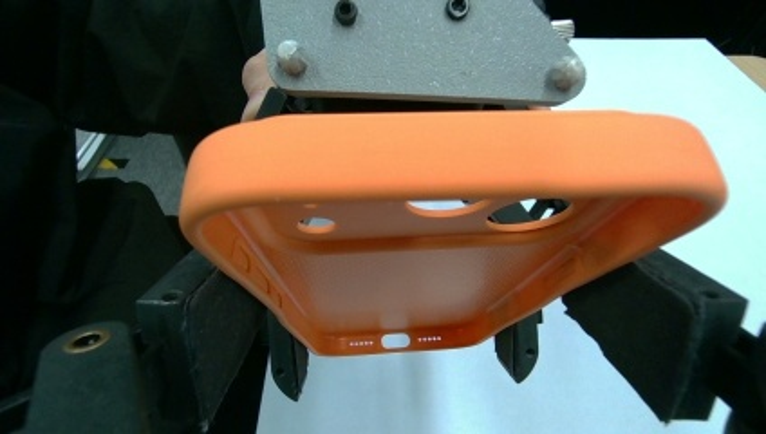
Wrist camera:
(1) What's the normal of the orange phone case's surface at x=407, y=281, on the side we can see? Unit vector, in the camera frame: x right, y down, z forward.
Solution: (0.05, 0.89, -0.46)
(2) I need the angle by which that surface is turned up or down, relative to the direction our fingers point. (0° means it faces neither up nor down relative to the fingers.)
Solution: 44 degrees down
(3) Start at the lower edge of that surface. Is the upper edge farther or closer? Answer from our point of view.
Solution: Closer
